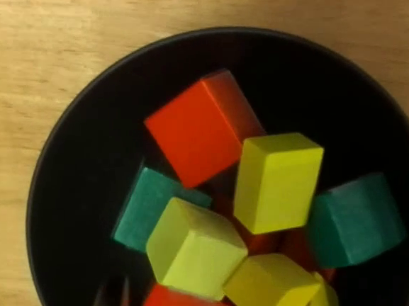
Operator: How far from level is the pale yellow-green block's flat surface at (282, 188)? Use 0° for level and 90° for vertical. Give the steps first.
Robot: Normal (right, down, forward): (0.40, 0.38, -0.83)
Up: (-0.03, 0.09, -1.00)
Result: 32 degrees
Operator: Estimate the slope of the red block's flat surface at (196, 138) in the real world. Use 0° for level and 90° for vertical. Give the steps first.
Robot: Normal (right, down, forward): (-0.29, 0.32, -0.90)
Up: (-0.03, 0.09, -1.00)
Result: 20 degrees
